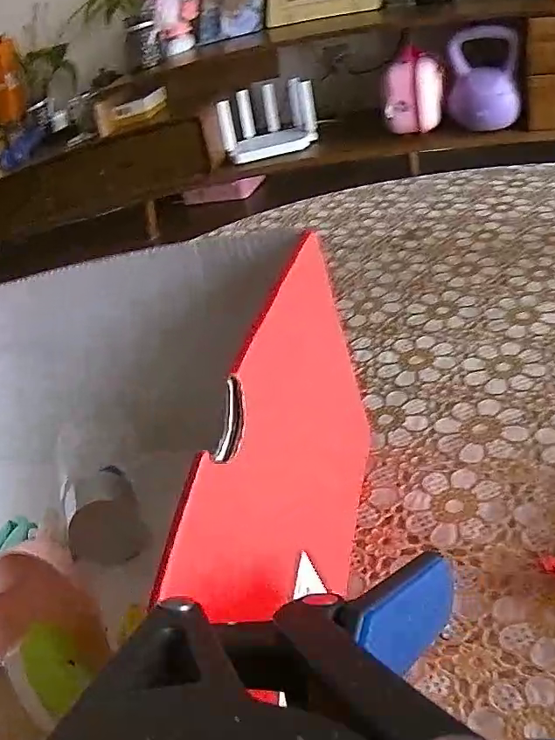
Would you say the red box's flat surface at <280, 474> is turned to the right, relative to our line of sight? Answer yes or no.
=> yes
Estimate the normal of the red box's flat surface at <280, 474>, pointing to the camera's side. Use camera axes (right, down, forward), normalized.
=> (0.91, -0.07, -0.40)
